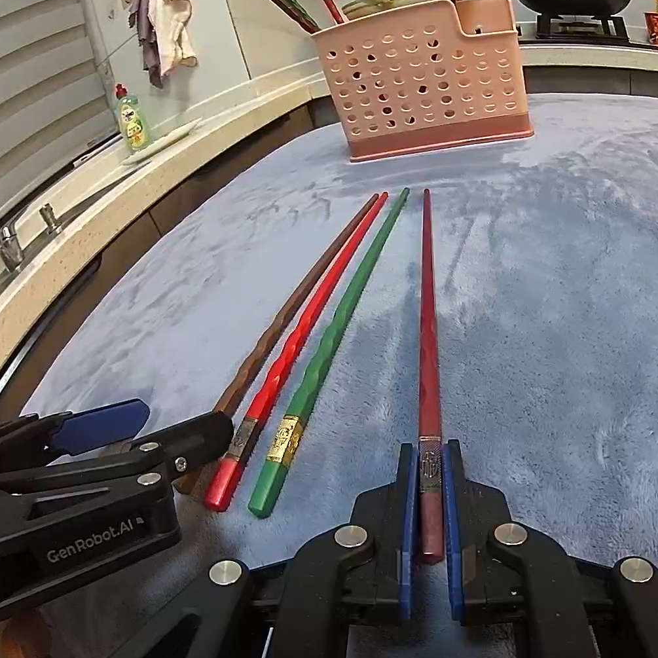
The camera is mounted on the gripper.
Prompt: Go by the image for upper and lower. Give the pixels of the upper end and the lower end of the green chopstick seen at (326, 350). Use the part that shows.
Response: (407, 188) and (257, 516)

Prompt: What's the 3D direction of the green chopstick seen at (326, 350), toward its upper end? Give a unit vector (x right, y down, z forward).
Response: [0.33, -0.68, 0.66]

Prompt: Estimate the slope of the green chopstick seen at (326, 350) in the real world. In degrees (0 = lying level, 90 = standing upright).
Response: 1°

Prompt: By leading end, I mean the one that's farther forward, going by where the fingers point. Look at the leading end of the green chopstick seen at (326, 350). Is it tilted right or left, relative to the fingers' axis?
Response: right

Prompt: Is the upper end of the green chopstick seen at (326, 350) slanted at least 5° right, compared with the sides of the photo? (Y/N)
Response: Y

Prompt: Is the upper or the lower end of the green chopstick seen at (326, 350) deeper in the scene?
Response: upper

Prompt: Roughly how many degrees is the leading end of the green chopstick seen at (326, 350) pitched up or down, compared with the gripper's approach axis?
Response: 32° up

